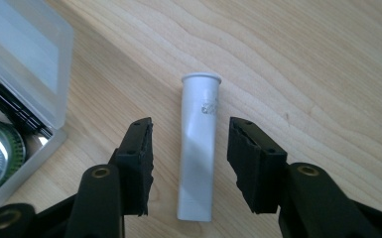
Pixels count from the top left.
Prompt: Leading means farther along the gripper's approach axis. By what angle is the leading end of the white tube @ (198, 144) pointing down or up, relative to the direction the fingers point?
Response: 65° up

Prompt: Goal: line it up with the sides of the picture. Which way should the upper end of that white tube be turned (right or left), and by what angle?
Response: turn it 4° left

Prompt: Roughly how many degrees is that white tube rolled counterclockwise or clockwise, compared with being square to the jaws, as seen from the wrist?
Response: 6° clockwise

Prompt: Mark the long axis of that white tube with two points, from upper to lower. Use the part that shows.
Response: (204, 73) and (192, 221)

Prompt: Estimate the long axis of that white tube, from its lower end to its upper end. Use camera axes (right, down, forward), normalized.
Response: [0.08, -0.99, 0.13]

